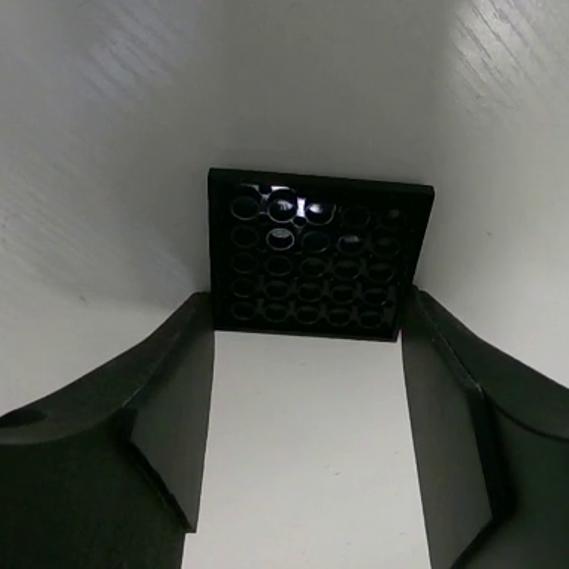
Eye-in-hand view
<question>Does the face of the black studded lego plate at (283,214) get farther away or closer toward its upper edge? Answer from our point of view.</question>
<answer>Closer.</answer>
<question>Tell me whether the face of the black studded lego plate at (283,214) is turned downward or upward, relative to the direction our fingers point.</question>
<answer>Upward.</answer>
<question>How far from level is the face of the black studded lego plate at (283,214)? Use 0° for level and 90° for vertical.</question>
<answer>2°.</answer>
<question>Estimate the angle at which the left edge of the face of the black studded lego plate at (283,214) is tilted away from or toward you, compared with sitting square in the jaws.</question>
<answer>Away from me by 1°.</answer>
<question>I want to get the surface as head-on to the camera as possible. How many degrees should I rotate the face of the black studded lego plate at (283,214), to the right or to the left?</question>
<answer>Turn it to the right by 5°.</answer>
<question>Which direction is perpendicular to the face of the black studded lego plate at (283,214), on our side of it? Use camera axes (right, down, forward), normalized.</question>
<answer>x=-0.06, y=0.68, z=-0.73</answer>
